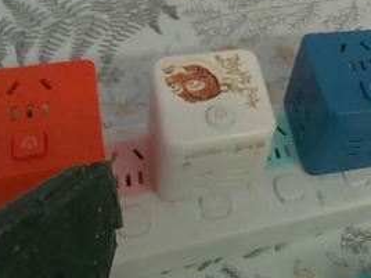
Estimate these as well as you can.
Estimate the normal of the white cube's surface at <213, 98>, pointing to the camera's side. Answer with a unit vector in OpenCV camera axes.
x=0.04, y=-0.52, z=-0.85
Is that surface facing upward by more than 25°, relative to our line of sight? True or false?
true
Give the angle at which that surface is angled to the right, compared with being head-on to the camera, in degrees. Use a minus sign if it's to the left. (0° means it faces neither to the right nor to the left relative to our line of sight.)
6
